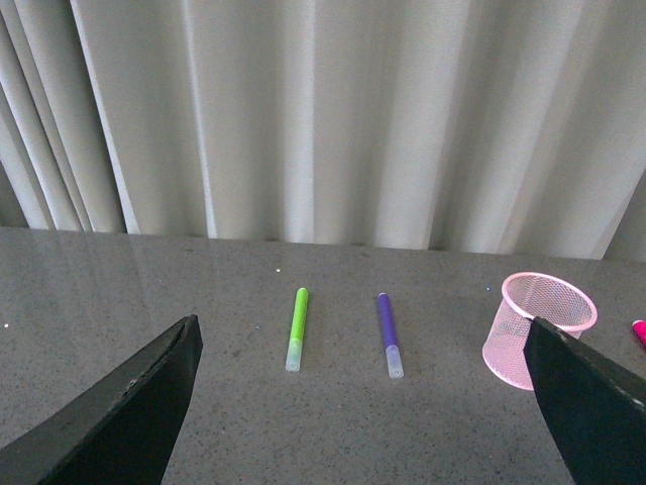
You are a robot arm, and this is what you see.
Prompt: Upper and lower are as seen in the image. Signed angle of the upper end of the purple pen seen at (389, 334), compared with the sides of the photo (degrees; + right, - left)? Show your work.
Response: Ends: upper (381, 293); lower (397, 377)
Result: -10

